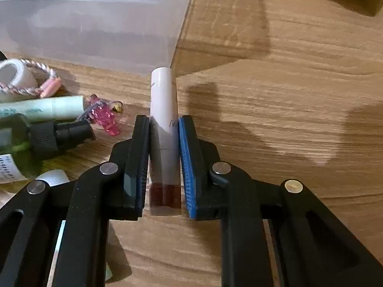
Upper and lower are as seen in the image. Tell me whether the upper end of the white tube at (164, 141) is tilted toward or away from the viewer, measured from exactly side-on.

away from the viewer

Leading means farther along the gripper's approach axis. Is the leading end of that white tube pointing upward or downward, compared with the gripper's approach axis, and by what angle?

32 deg upward

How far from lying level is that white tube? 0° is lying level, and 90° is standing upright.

2 deg

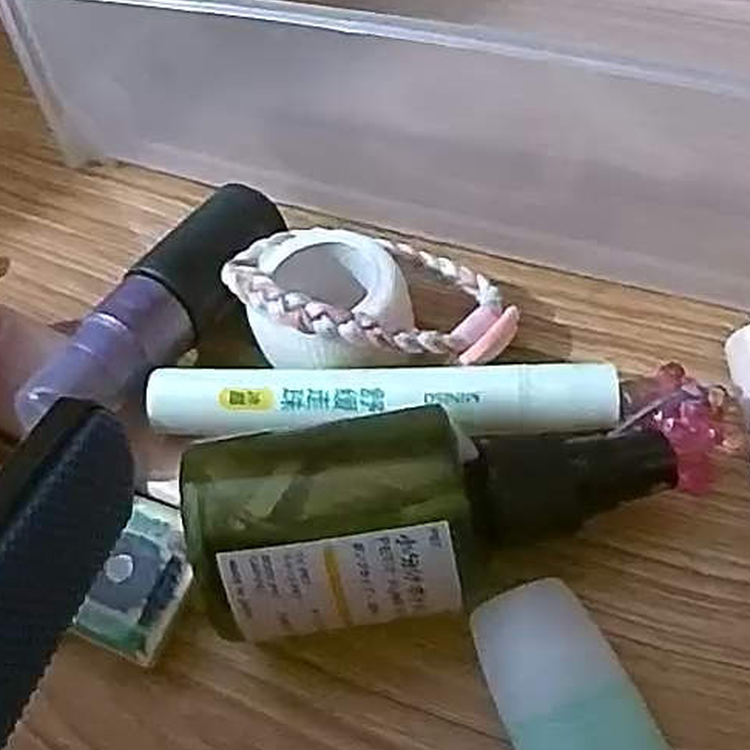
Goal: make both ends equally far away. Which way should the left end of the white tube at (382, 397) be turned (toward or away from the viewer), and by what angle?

turn it 5 deg toward the viewer

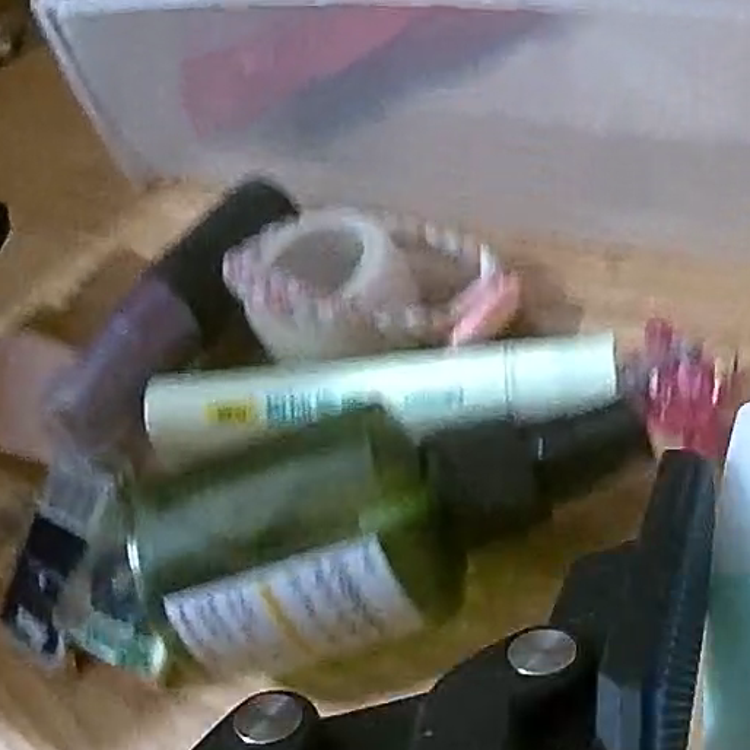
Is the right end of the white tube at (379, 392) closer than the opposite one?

yes

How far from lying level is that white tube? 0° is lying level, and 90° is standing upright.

6 deg

